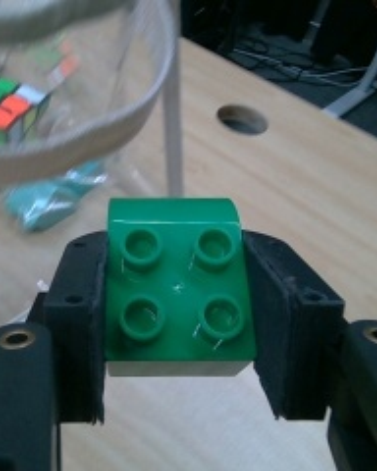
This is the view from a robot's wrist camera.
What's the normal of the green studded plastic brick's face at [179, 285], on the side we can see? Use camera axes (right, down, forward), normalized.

[0.11, -0.41, -0.91]

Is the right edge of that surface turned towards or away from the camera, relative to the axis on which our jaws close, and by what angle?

0°

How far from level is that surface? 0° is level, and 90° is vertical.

18°

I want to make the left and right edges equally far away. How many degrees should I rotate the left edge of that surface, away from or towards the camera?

turn it away from the camera by 6°

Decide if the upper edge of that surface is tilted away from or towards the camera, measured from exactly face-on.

away from the camera

